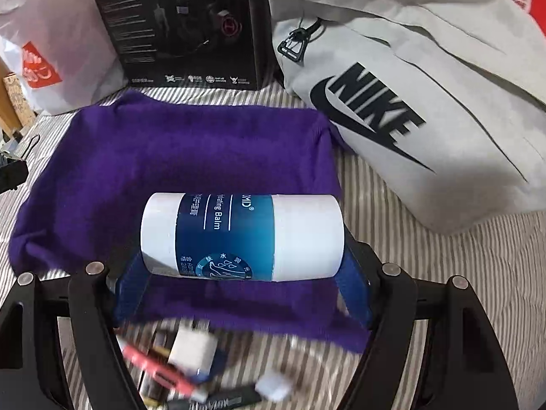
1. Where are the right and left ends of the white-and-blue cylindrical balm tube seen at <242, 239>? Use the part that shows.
<344, 239> and <140, 229>
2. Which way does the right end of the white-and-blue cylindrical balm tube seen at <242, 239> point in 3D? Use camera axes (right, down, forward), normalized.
(1.00, 0.03, 0.07)
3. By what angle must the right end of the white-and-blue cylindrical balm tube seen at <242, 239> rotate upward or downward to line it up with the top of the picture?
turn it 3 degrees up
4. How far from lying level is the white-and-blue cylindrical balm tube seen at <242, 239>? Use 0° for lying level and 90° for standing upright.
4 degrees
